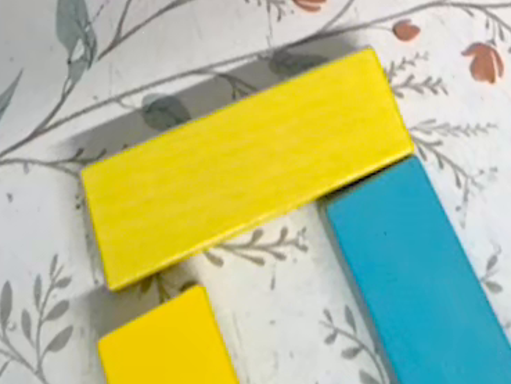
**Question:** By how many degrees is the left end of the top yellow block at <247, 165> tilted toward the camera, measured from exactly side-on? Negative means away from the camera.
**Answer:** 5

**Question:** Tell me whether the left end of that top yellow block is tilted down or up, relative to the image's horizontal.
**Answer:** down

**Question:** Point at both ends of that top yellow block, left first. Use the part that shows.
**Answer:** <94, 239> and <394, 95>

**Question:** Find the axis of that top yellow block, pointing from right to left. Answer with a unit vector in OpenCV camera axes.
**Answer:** [-0.92, 0.38, -0.08]

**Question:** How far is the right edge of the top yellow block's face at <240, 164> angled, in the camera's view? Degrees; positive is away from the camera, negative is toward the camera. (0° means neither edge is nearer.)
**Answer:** 3

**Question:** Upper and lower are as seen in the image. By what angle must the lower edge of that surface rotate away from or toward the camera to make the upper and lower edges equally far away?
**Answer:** turn it away from the camera by 5 degrees

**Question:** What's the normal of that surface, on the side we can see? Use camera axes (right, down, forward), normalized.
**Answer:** [0.06, -0.07, -1.00]

